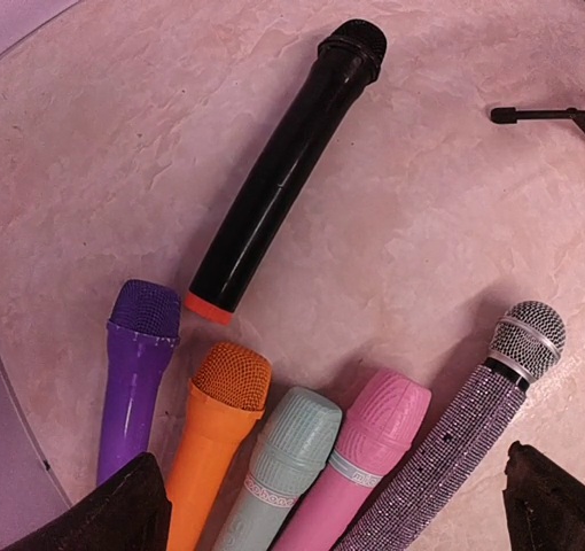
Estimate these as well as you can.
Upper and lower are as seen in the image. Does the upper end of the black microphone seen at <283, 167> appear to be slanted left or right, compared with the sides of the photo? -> right
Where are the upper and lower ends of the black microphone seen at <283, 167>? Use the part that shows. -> <372, 24> and <203, 315>
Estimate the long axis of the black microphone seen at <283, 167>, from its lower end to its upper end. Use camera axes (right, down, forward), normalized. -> [0.46, -0.88, 0.05]
